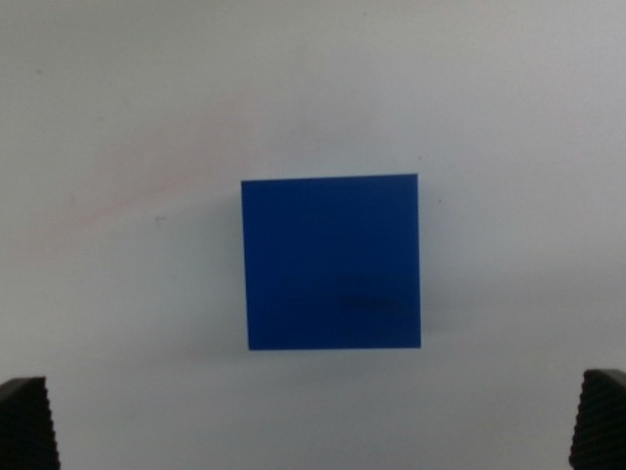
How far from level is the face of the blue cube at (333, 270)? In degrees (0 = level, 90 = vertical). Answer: 1 degree
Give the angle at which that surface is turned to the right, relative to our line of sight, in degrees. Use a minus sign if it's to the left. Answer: 0
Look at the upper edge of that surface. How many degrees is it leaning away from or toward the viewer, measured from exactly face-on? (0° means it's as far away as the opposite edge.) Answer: toward by 6 degrees
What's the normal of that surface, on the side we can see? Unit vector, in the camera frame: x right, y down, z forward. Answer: x=-0.04, y=0.04, z=-1.00
